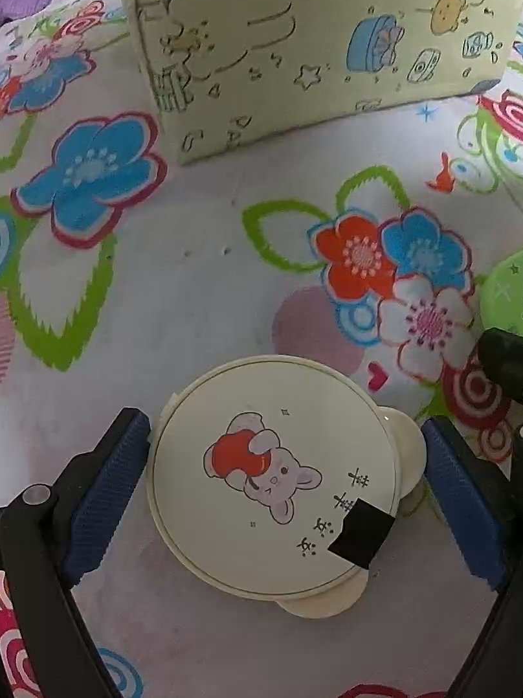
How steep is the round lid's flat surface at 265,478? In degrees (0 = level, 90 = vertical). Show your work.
Normal (right, down, forward): x=-0.04, y=-0.32, z=-0.95
Up: x=-0.04, y=-0.29, z=-0.96
Result: 1°
